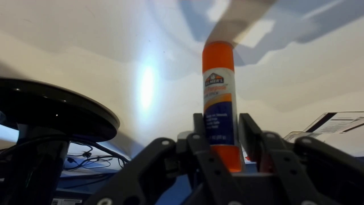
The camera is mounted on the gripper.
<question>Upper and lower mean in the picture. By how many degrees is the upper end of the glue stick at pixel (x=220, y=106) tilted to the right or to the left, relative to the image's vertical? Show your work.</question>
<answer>Ends: upper (x=214, y=42); lower (x=226, y=171)
Result: Left by 5 deg</answer>
